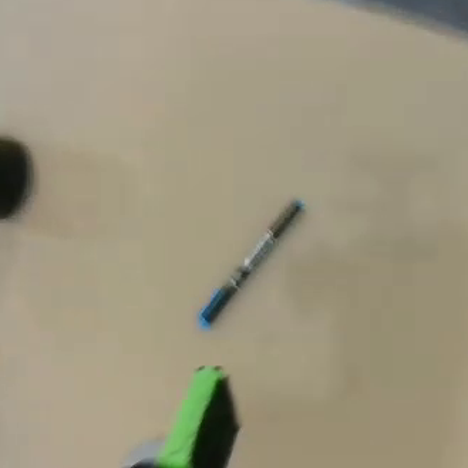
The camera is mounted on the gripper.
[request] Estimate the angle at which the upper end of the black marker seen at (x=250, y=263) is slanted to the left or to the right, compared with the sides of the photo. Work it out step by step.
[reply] Ends: upper (x=301, y=201); lower (x=200, y=326)
Result: to the right by 39 degrees
